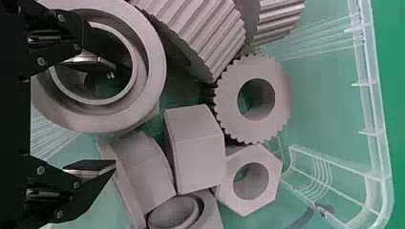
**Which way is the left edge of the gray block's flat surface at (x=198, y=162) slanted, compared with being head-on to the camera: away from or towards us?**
towards

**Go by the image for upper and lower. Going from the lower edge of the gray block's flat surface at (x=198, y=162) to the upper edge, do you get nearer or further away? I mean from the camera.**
nearer

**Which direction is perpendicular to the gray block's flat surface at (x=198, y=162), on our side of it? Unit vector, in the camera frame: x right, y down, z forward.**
x=0.23, y=0.11, z=-0.97

